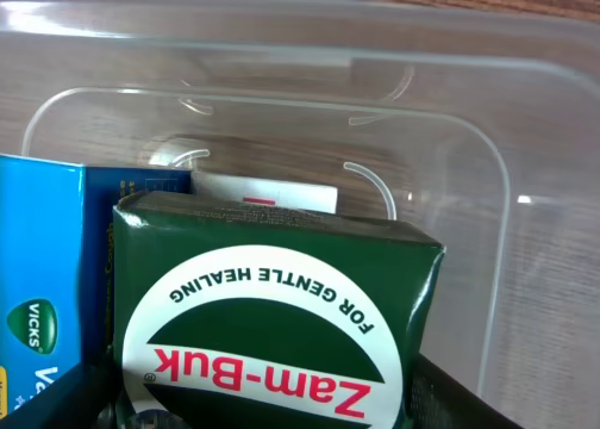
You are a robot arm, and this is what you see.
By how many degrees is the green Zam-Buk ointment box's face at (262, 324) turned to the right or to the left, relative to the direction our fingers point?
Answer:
To the left by 4 degrees
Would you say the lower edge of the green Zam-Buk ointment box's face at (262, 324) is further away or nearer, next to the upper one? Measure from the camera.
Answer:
Further away
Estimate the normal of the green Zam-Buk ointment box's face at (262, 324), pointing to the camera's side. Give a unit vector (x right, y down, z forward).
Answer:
x=0.02, y=0.14, z=-0.99
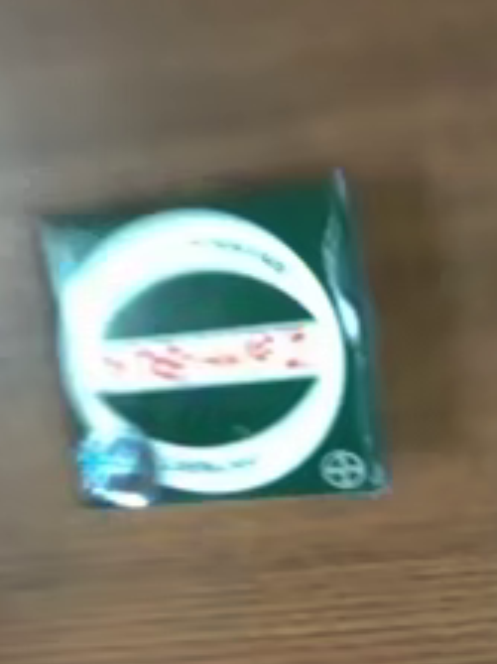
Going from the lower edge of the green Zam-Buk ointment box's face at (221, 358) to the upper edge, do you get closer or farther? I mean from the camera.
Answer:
Closer
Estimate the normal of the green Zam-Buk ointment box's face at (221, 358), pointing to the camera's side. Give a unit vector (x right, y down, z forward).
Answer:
x=-0.18, y=0.19, z=-0.96
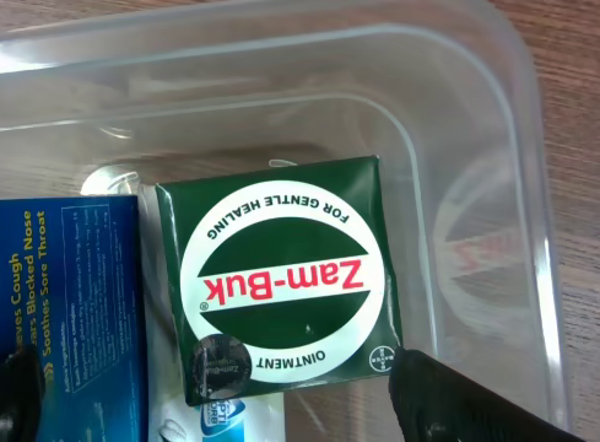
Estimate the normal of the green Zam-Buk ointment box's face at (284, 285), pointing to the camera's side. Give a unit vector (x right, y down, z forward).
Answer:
x=0.12, y=0.03, z=-0.99
